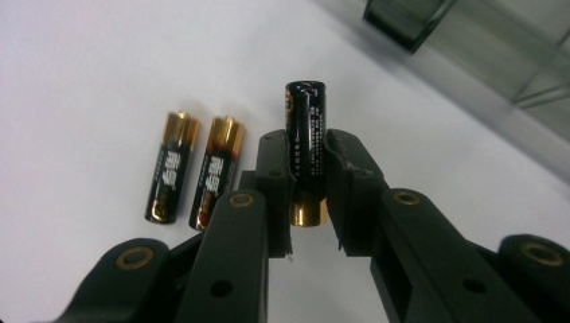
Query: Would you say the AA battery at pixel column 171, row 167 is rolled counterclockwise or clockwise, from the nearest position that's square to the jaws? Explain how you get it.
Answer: Ends: upper column 185, row 112; lower column 157, row 223
Axis, lower to upper (right, down, forward): [0.25, -0.97, 0.00]
Fingers: [-0.01, -0.31, 0.95]
Result: clockwise
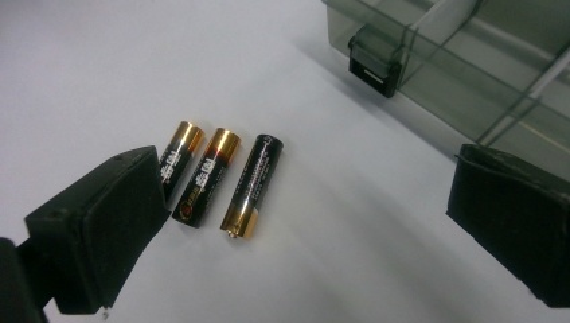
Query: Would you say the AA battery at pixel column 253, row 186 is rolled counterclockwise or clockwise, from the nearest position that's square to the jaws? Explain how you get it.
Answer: Ends: upper column 271, row 136; lower column 233, row 237
Axis, lower to upper (right, down, forward): [0.33, -0.91, 0.24]
Fingers: [-0.01, -0.31, 0.95]
Result: clockwise
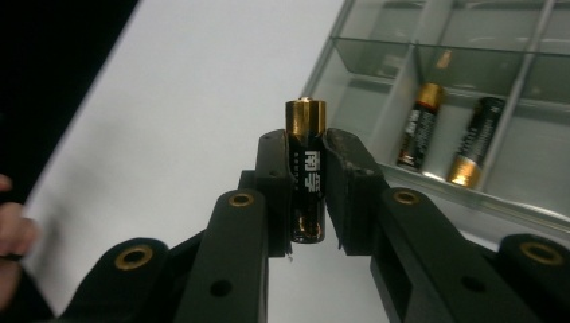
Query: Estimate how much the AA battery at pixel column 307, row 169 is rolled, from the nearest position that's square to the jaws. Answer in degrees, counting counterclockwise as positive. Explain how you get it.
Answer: Ends: upper column 305, row 97; lower column 310, row 242
Axis, lower to upper (right, down, forward): [-0.03, -1.00, 0.04]
Fingers: [-0.01, -0.31, 0.95]
Result: 2
